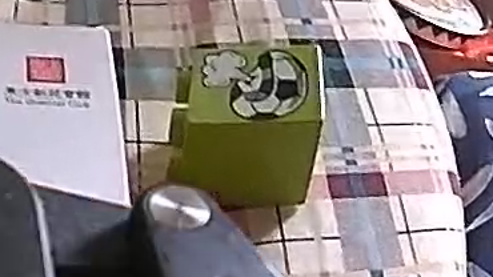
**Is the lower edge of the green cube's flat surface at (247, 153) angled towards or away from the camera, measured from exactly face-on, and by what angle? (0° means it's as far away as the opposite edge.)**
away from the camera by 40°

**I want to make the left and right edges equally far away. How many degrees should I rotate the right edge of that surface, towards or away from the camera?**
turn it towards the camera by 3°

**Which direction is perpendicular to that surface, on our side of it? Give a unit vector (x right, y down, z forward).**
(0.04, 0.62, -0.78)

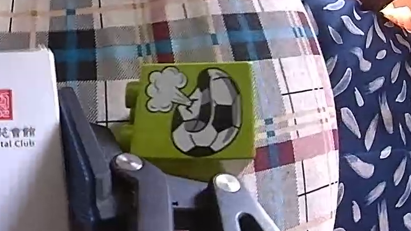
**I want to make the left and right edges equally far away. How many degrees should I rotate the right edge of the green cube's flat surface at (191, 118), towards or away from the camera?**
turn it towards the camera by 5°

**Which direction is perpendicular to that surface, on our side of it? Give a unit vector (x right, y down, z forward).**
(0.12, -0.34, -0.93)

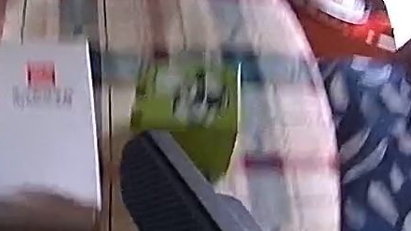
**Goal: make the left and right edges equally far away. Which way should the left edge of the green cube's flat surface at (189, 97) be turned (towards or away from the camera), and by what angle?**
turn it away from the camera by 6°

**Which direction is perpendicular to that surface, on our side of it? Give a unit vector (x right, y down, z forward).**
(0.10, -0.62, -0.78)

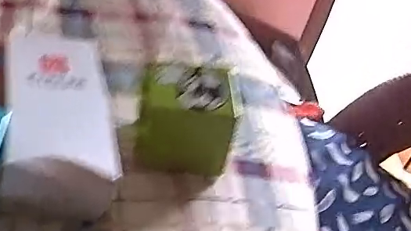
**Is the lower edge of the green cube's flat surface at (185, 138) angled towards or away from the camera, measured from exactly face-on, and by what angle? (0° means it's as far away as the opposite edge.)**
away from the camera by 38°

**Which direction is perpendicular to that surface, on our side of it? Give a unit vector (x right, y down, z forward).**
(0.10, 0.58, -0.81)

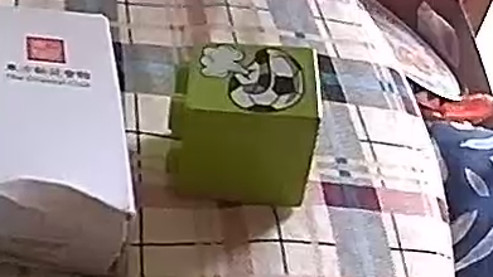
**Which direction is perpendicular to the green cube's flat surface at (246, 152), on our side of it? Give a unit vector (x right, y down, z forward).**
(0.04, 0.58, -0.82)

